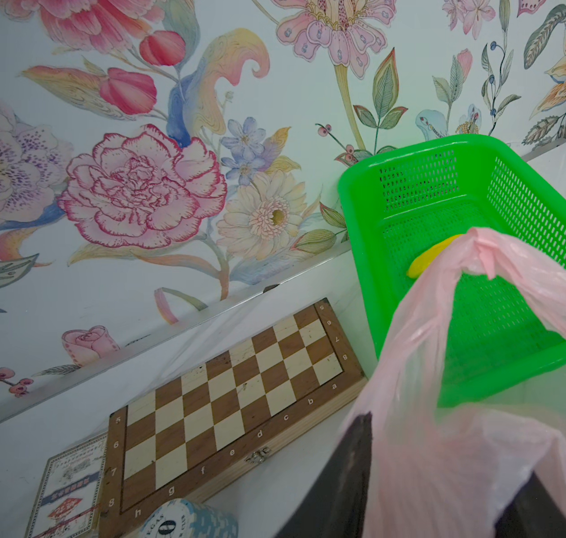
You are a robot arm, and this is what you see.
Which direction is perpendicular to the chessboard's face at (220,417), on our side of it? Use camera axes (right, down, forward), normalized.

x=-0.38, y=-0.66, z=-0.64

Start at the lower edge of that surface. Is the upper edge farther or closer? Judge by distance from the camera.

farther

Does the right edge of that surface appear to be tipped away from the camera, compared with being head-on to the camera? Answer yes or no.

no

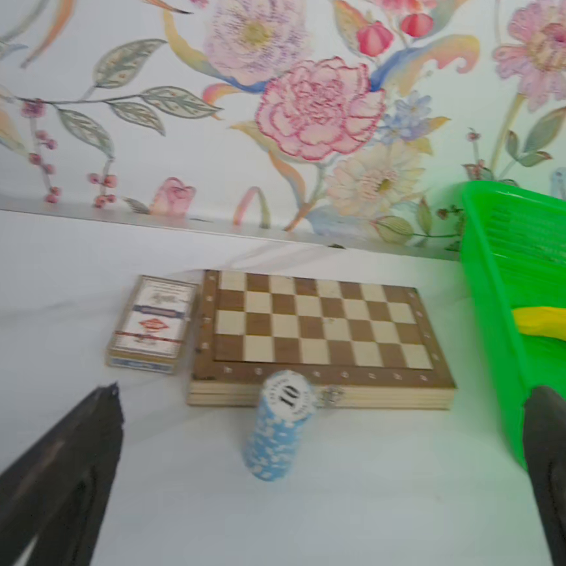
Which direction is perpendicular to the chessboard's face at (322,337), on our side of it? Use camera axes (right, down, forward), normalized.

x=0.19, y=-0.71, z=-0.68

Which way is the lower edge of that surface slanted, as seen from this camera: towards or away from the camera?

towards

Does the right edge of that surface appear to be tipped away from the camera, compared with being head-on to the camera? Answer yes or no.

yes

